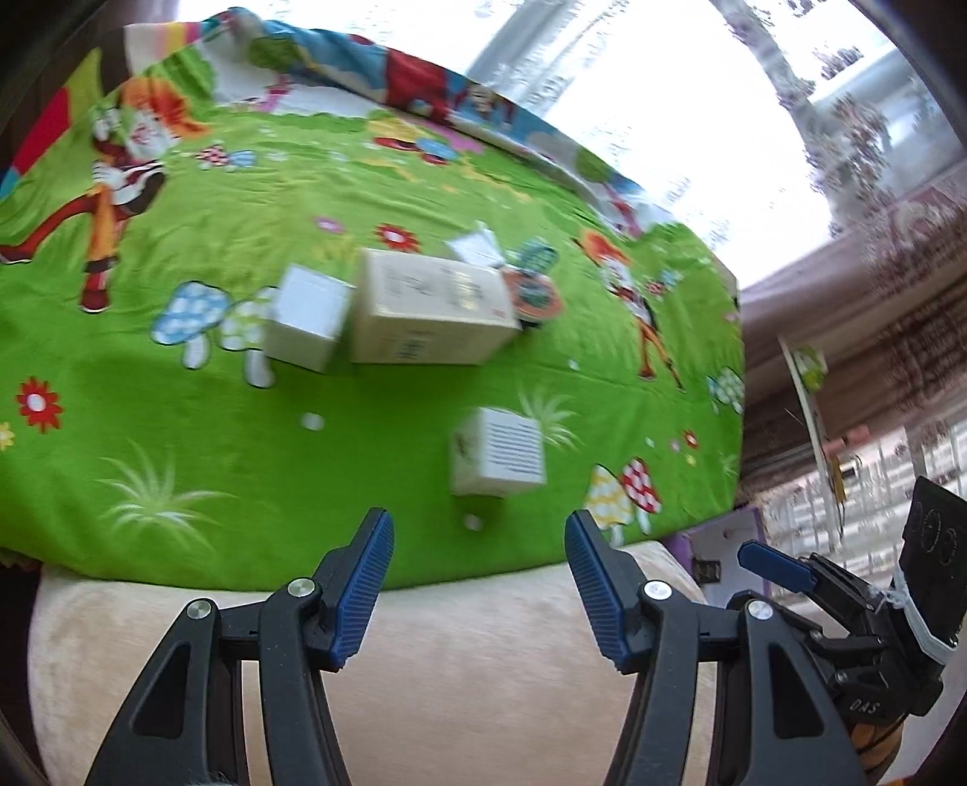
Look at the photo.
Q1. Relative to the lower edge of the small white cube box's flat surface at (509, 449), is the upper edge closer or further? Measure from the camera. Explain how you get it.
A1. Normal (right, down, forward): (0.52, -0.40, -0.76)
Result: further

